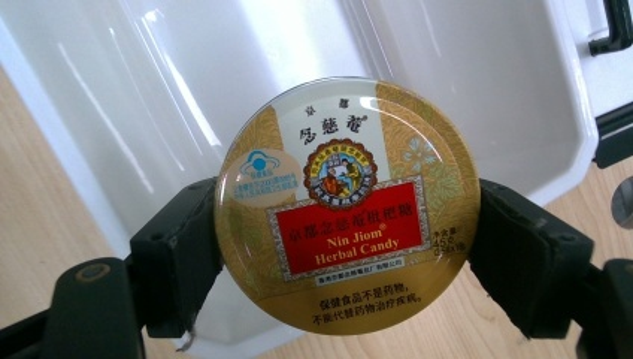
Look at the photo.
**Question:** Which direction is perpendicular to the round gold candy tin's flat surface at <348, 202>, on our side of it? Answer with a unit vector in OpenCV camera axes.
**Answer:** [0.08, 0.19, -0.98]

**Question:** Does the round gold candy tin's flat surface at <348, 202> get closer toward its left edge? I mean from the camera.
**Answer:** Yes.

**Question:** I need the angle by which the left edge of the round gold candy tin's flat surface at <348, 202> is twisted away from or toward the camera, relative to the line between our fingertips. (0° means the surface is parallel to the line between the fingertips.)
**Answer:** 4 degrees toward.

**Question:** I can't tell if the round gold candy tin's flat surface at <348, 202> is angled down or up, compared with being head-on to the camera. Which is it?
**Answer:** Down.

